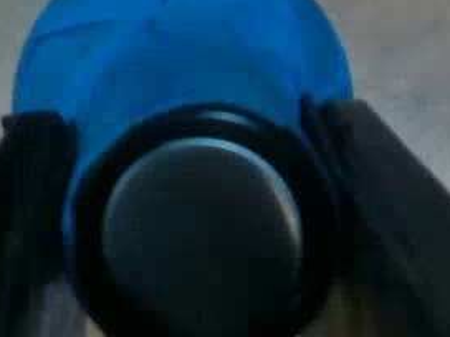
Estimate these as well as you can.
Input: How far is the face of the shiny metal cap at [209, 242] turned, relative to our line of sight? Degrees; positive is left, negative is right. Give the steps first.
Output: Normal (right, down, forward): [0.00, 0.23, -0.97]
Result: 1
